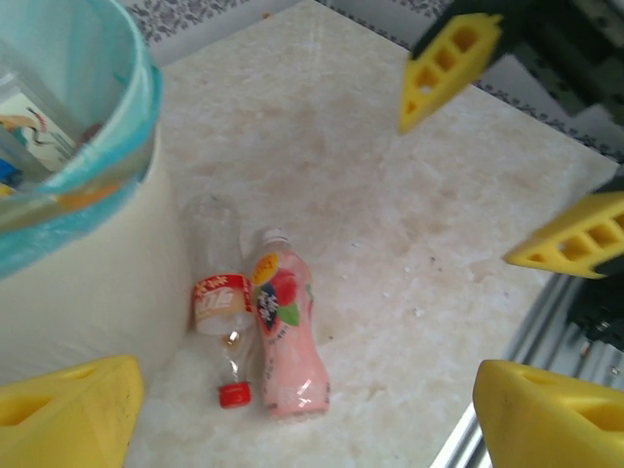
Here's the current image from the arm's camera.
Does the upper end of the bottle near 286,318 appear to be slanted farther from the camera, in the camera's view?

Yep

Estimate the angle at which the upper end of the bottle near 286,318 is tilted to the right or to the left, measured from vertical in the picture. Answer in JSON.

{"direction": "left", "degrees": 7}

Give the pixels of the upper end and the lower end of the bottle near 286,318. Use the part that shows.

276,228 and 297,416

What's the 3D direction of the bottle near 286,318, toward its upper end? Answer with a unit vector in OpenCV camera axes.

[-0.14, -0.84, 0.52]

